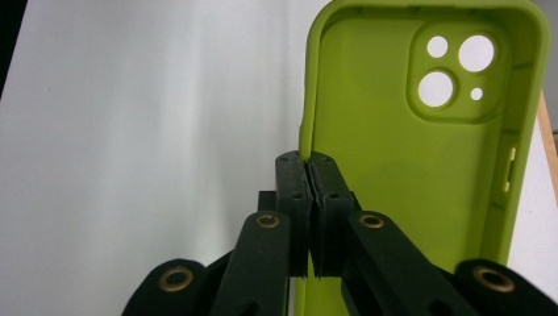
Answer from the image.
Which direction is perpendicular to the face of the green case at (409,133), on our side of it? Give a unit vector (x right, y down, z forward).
x=-0.07, y=0.16, z=-0.98

